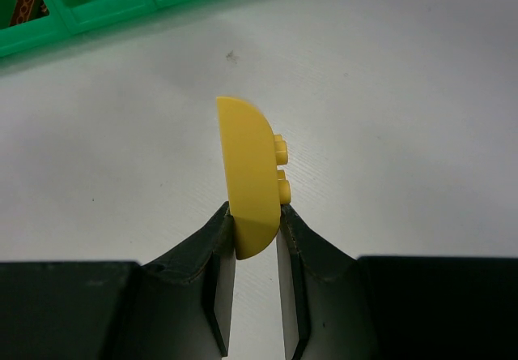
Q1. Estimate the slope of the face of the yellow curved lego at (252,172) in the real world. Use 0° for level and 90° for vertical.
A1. 30 degrees

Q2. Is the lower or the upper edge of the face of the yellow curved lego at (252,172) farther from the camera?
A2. lower

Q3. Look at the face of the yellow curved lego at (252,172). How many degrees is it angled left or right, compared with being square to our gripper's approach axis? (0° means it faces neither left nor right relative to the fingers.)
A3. right by 7 degrees

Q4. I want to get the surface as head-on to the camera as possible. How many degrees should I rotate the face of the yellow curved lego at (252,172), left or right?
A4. turn it left by 3 degrees

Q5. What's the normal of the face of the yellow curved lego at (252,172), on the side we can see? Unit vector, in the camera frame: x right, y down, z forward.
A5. x=0.08, y=0.21, z=-0.97

